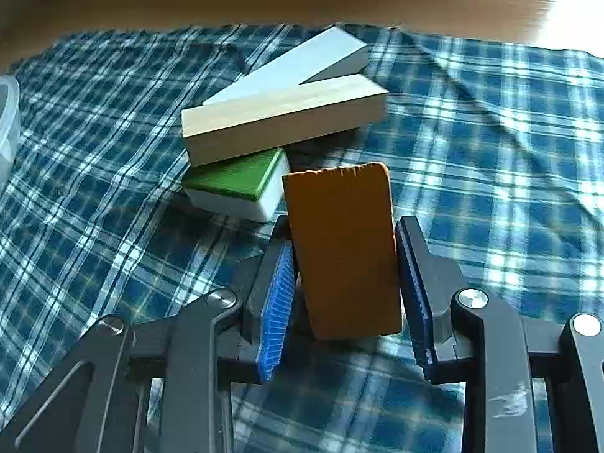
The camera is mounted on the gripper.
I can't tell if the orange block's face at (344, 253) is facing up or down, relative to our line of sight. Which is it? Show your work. Normal (right, down, forward): [-0.14, 0.33, -0.93]
Result: down
